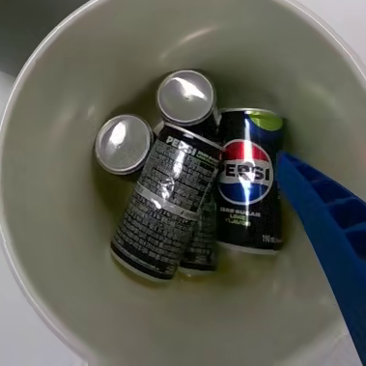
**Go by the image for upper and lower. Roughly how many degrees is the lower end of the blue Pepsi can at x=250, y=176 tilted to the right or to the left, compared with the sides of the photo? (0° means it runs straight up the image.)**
Left by 1°

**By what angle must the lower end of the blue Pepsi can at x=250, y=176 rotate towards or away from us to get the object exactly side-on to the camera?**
Turn it away from us by 8°

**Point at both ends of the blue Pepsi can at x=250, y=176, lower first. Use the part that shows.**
x=248, y=251 and x=251, y=108

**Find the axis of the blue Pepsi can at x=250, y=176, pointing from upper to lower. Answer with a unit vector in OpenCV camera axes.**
x=-0.11, y=0.99, z=-0.10

